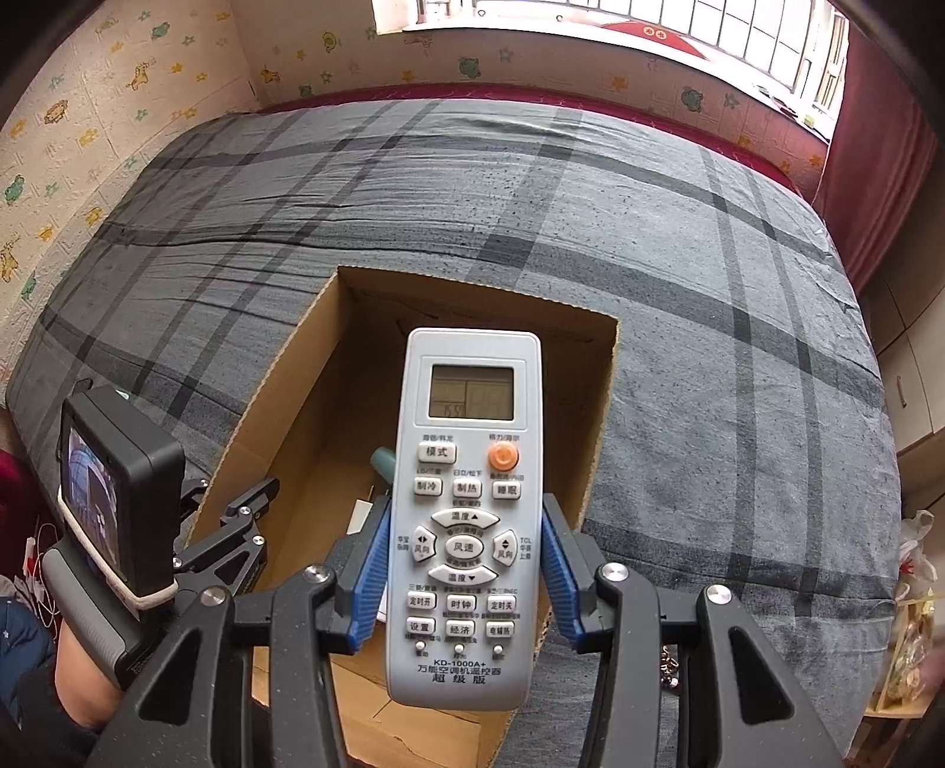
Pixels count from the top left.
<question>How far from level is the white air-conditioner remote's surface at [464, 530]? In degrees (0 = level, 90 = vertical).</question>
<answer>8°</answer>
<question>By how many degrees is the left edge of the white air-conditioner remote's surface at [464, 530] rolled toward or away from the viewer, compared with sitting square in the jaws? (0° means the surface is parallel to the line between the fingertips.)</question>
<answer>Away by 1°</answer>
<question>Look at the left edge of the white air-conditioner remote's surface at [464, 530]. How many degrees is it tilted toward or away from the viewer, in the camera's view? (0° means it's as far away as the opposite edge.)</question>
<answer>Away by 1°</answer>
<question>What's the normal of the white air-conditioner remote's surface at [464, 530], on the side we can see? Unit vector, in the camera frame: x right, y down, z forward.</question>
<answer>(0.01, -0.36, -0.93)</answer>
